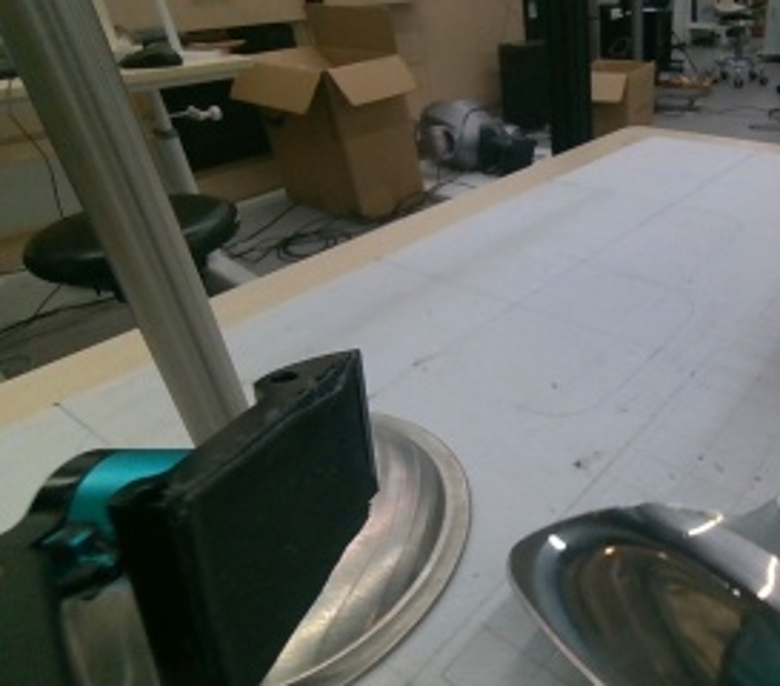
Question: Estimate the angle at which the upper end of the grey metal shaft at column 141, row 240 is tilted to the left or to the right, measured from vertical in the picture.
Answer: 23 degrees left

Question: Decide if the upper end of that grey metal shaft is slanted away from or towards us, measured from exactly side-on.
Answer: Towards

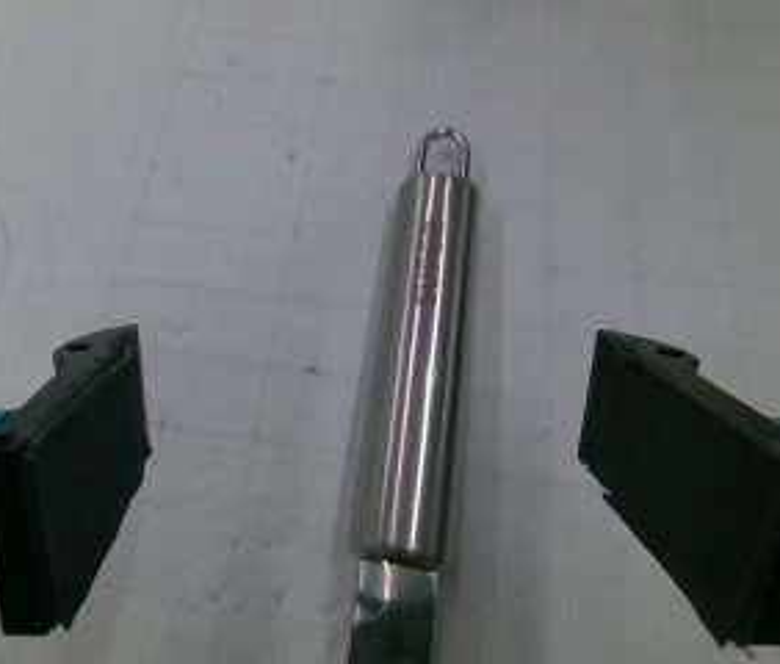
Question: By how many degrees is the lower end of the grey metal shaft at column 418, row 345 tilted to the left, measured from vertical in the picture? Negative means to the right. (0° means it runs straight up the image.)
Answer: 6

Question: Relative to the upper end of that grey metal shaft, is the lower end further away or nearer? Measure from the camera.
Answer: Nearer

